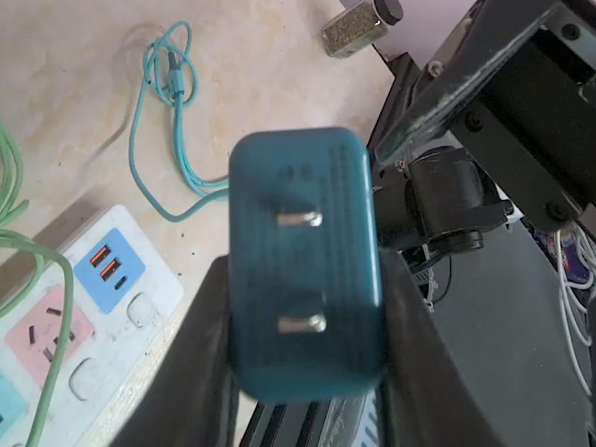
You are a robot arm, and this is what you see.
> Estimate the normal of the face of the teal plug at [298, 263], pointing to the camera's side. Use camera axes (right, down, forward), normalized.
[0.02, 0.03, -1.00]
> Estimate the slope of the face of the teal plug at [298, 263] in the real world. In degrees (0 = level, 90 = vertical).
45°
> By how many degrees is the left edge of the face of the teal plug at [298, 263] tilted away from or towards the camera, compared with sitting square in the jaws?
1° towards the camera
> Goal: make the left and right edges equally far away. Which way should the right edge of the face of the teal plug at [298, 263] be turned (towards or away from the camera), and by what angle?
turn it 1° towards the camera
